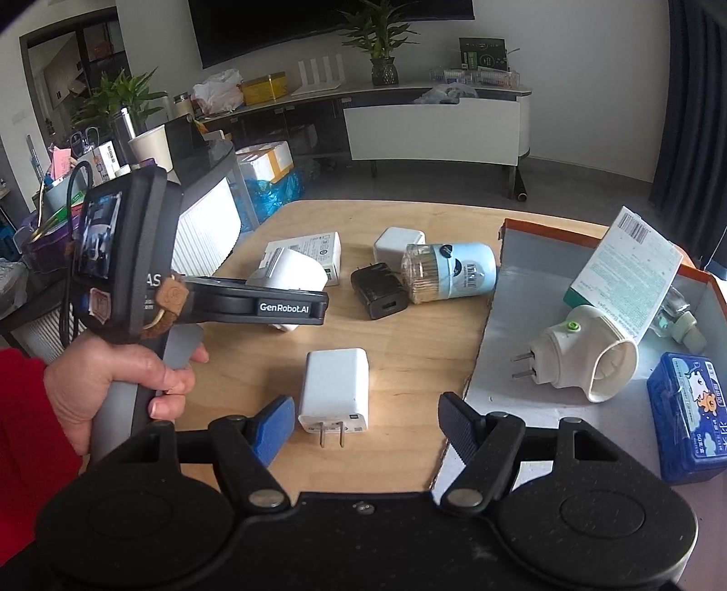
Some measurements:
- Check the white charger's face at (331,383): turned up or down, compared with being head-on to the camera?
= Up.
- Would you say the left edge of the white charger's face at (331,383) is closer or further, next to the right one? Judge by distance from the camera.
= Further.
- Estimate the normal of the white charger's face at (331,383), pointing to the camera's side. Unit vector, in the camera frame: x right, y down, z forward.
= x=-0.16, y=-0.74, z=-0.66
